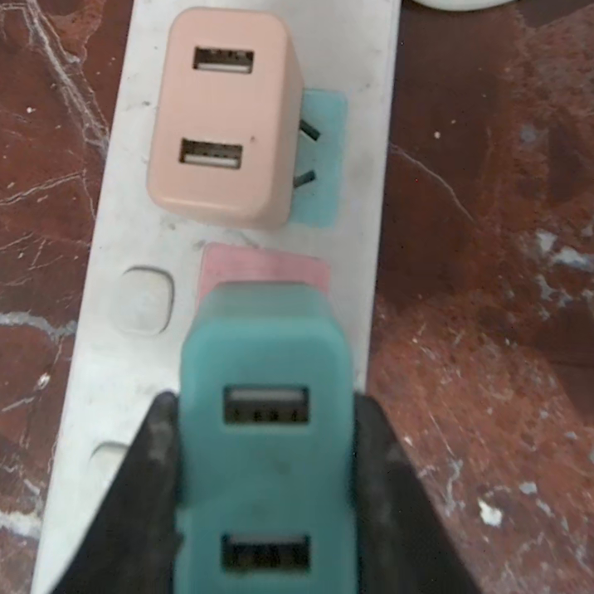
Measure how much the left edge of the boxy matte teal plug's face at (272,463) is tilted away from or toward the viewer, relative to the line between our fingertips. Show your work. Normal (right, down, forward): [0.05, 0.14, -0.99]
Line between the fingertips: [1.00, -0.02, 0.08]
Result: 2° away from the viewer
